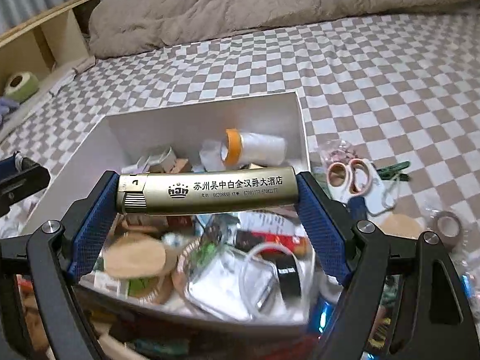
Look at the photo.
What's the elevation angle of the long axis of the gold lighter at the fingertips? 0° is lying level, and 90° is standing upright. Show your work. Ends: left 116,195; right 297,183
Axis, right to left (right, down, forward): [-0.99, 0.09, -0.14]
Up: [-0.18, -0.62, -0.76]
Result: 13°
